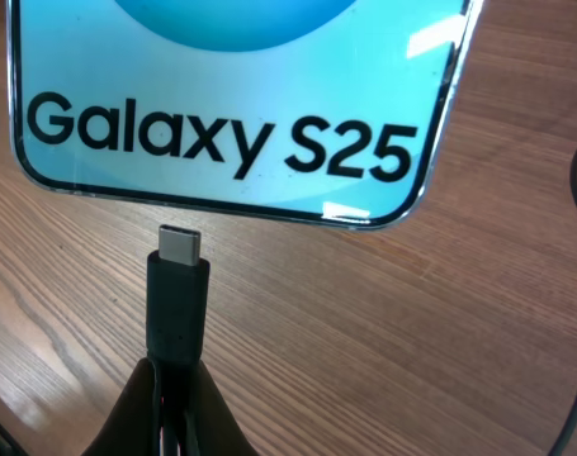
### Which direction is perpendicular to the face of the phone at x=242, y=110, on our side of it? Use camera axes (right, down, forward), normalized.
(0.10, 0.25, -0.96)

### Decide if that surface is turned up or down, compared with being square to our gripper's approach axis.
up

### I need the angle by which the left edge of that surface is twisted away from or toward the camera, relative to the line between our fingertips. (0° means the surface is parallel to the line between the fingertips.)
away from the camera by 9 deg

